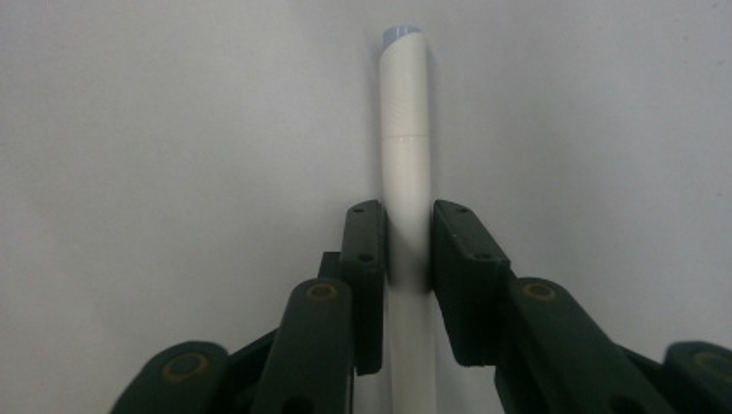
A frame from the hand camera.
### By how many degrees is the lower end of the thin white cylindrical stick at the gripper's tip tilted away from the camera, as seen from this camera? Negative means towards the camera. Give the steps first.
Ends: lower (x=414, y=413); upper (x=401, y=26)
Axis, upper to lower (right, down, forward): (0.04, 0.99, 0.10)
Result: 10

